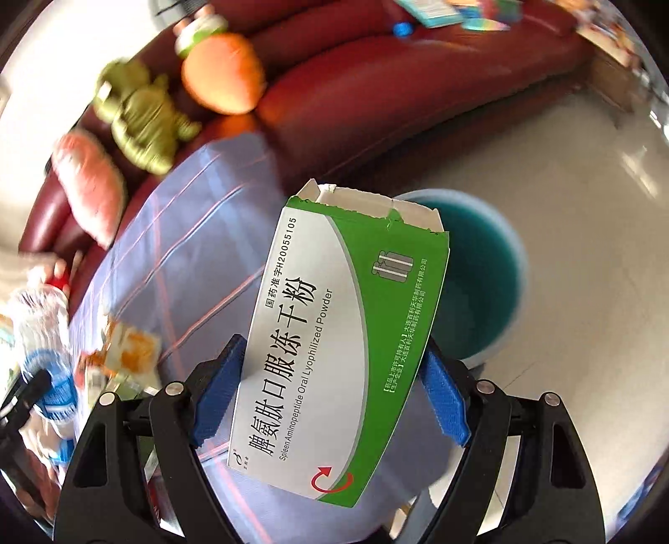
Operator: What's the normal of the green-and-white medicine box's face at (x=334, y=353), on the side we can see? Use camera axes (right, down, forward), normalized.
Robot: [-0.15, -0.07, -0.99]
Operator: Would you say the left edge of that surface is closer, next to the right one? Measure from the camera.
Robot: no
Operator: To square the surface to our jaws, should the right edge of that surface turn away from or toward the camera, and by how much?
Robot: turn it away from the camera by 10 deg
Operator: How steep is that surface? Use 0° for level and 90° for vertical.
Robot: 22 deg
